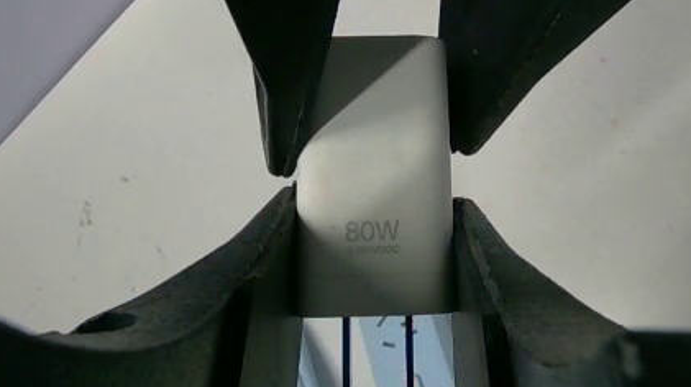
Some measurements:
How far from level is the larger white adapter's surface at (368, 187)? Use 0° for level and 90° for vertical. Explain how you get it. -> Normal (right, down, forward): (-0.12, -0.10, -0.99)
Up: (-0.53, -0.29, -0.80)
Result: 28°.
